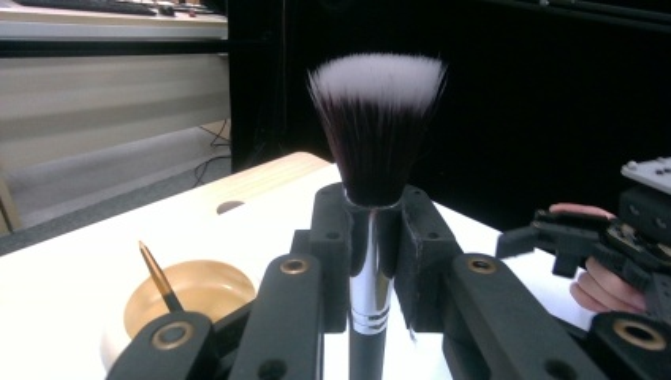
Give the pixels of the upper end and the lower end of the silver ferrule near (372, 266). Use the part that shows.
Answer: (375, 203) and (369, 334)
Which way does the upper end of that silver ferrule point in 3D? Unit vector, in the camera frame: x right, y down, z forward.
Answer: [-0.02, -0.88, -0.47]
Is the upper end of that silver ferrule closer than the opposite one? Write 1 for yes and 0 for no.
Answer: 1
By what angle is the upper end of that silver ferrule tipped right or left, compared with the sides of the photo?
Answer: 2° right
